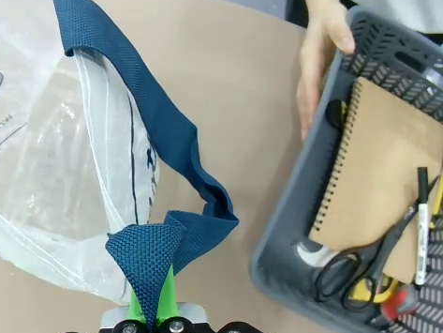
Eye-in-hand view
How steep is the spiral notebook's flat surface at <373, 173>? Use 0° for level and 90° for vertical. 6°
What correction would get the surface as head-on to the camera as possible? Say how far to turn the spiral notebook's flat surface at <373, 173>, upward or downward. turn it down by 8°
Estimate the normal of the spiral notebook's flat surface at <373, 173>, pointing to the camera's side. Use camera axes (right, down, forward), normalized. [-0.08, -0.14, -0.99]
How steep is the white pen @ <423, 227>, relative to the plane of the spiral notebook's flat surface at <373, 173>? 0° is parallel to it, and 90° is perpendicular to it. 3°
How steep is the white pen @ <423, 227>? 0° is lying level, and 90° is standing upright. 8°
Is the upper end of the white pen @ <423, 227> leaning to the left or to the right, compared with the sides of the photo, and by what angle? right by 1°
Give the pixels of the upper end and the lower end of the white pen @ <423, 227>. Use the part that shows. <421, 167> and <419, 286>
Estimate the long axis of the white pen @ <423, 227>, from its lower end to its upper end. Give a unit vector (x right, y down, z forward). [-0.04, -0.99, 0.09]
